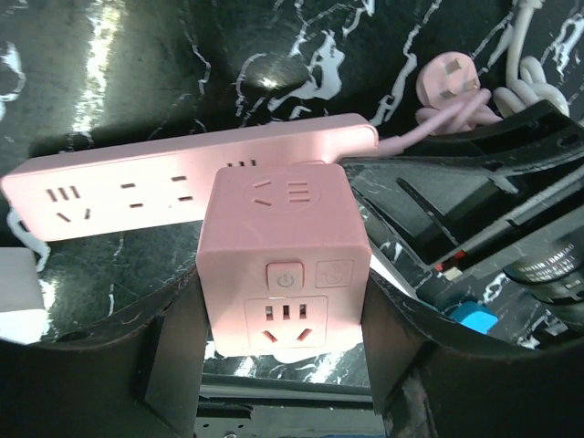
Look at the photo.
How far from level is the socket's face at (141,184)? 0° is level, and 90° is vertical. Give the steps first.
Normal (right, down, forward): (0.09, 0.56, -0.82)
Up: (0.25, 0.52, -0.82)
Result: 10 deg
